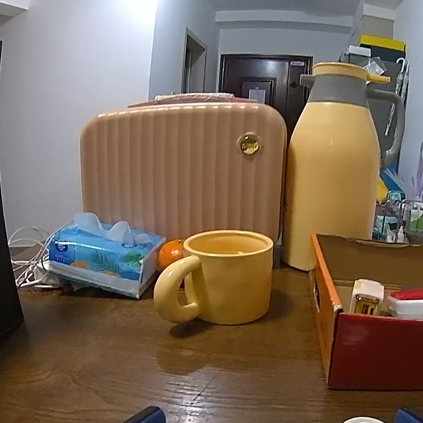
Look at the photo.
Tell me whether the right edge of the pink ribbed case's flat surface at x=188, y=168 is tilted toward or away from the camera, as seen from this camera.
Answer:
toward the camera
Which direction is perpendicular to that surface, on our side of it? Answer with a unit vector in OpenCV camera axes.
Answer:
[-0.17, 0.19, -0.97]
